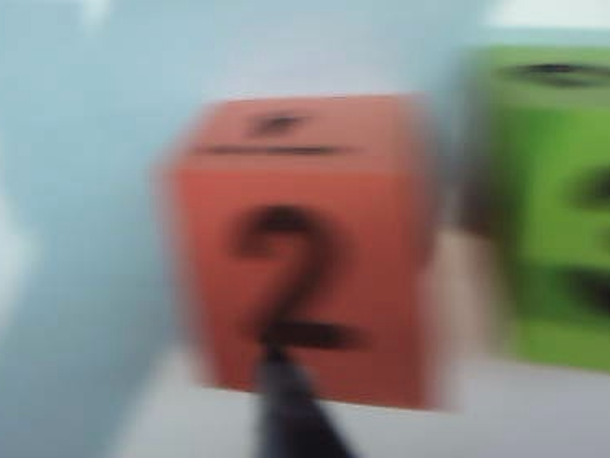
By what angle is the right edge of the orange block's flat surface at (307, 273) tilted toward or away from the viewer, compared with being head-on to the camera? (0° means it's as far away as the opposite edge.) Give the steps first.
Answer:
Normal (right, down, forward): [-0.12, 0.43, -0.89]
Result: toward by 8°
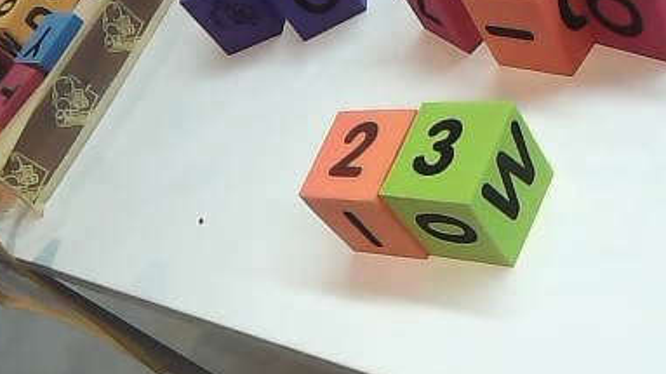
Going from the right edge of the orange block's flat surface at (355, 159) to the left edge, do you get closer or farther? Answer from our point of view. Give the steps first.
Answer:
Normal (right, down, forward): [-0.56, -0.56, -0.61]
Result: farther
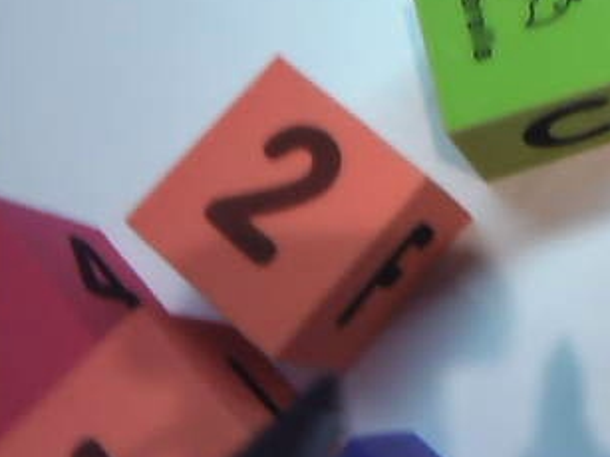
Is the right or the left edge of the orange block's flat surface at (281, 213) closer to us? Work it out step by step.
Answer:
Normal (right, down, forward): [-0.36, -0.18, -0.92]
Result: right
